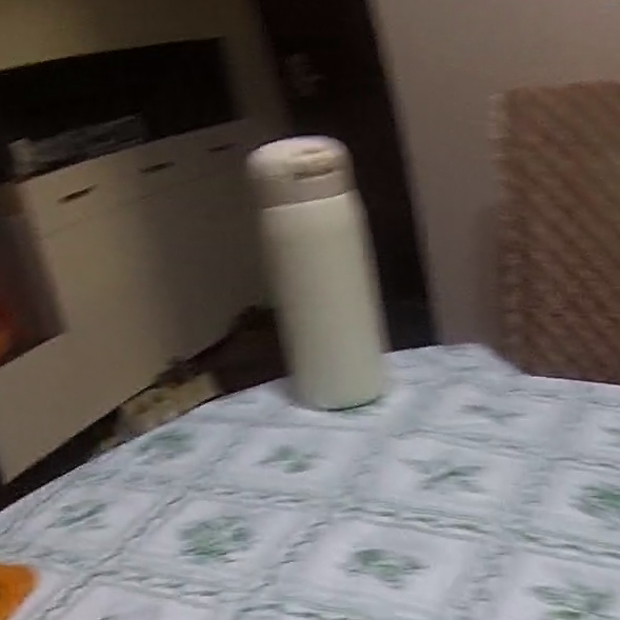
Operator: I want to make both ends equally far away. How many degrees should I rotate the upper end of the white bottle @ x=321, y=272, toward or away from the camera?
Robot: turn it 13° away from the camera
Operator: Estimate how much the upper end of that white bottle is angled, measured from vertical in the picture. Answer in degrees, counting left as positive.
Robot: 9
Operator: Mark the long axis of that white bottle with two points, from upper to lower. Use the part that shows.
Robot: x=297, y=137 and x=342, y=408
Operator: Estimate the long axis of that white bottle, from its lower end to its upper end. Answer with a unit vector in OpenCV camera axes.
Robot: [-0.14, -0.95, -0.27]
